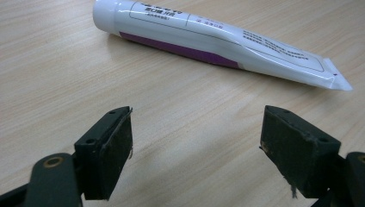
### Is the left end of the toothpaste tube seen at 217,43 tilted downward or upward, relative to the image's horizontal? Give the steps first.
Ends: left 93,10; right 356,81
Result: upward

